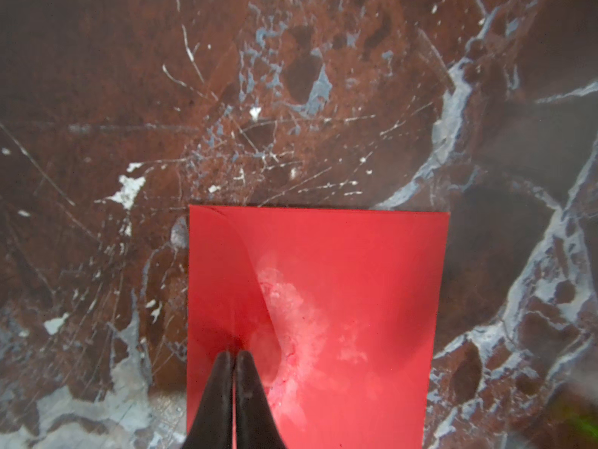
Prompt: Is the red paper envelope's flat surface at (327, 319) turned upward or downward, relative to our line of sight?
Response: Downward.

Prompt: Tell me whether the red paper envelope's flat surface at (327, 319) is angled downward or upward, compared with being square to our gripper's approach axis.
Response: Upward.

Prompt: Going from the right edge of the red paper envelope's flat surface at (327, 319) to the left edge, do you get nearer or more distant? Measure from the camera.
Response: Nearer.

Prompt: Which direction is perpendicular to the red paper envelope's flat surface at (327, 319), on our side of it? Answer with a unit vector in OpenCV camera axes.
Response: x=0.42, y=0.11, z=-0.90

